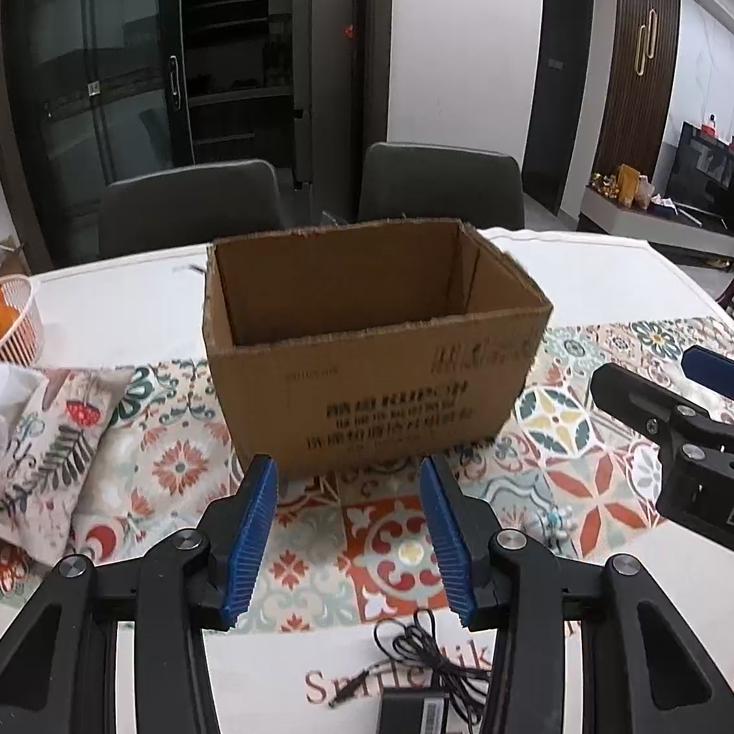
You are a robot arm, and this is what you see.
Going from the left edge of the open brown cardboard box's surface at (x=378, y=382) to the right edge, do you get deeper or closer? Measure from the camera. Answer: deeper
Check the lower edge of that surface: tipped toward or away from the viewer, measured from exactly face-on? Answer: away
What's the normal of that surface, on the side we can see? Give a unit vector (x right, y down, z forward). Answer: (0.25, 0.69, -0.68)
